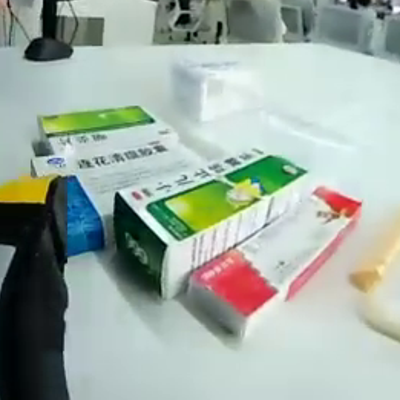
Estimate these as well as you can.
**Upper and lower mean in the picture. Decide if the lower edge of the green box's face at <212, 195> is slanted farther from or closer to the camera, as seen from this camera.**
Closer.

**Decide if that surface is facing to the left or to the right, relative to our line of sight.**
Right.

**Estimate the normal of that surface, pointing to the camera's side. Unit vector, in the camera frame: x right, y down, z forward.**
x=0.08, y=-0.79, z=-0.61

